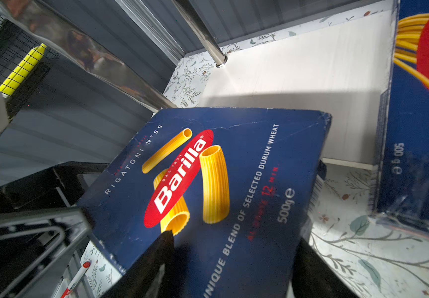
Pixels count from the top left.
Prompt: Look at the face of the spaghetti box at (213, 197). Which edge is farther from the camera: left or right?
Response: Left

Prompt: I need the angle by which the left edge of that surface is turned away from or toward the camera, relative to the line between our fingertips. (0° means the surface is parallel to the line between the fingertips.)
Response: Away by 23 degrees

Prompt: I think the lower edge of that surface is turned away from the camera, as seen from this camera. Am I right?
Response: Nope

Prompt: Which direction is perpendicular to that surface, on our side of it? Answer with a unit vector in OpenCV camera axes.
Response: x=-0.44, y=-0.62, z=-0.64

